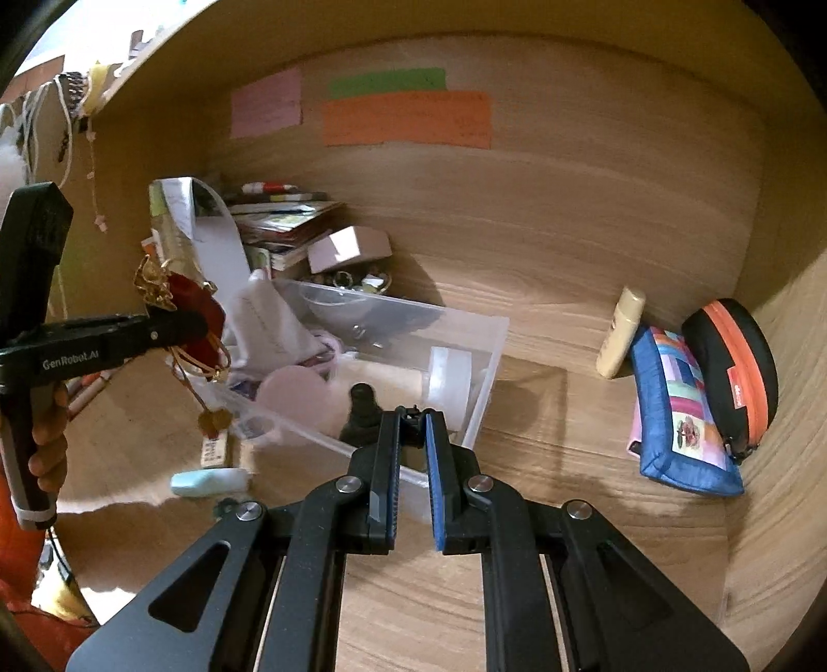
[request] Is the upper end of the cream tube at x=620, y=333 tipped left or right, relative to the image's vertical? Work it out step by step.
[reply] Ends: upper x=636, y=289; lower x=602, y=377
Result: Right
